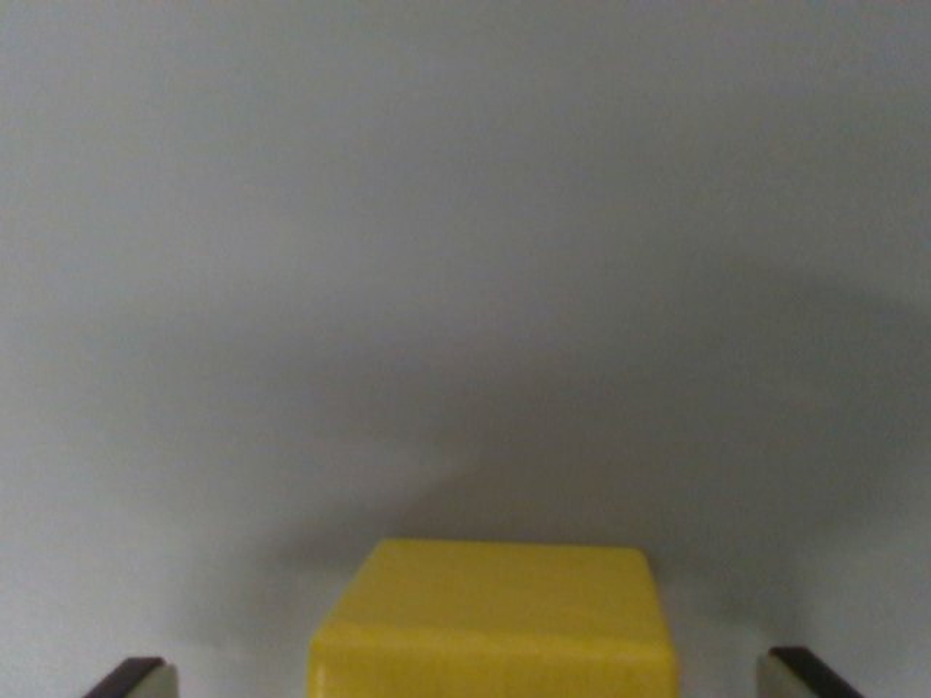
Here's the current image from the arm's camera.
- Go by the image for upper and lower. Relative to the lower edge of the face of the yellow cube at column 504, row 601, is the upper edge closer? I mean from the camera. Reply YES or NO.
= NO
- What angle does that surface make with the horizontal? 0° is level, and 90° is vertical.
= 89°
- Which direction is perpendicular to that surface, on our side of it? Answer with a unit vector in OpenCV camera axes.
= (0.02, -1.00, -0.08)
